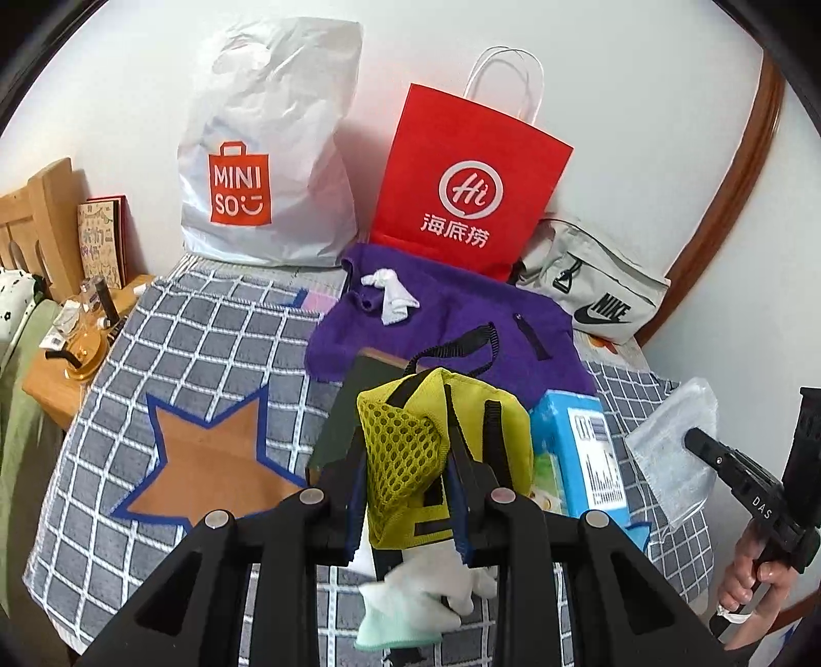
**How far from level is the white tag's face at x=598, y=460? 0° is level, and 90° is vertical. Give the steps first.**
Normal (right, down, forward): [0.29, -0.66, -0.70]
Up: [0.29, -0.67, -0.68]
Result: 1 degree.

